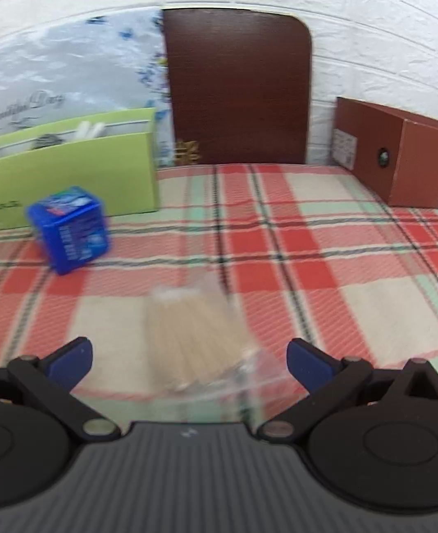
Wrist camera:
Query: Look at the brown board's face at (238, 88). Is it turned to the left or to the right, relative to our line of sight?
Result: right
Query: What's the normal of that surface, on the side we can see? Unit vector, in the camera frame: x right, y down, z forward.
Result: [0.08, 0.58, -0.81]
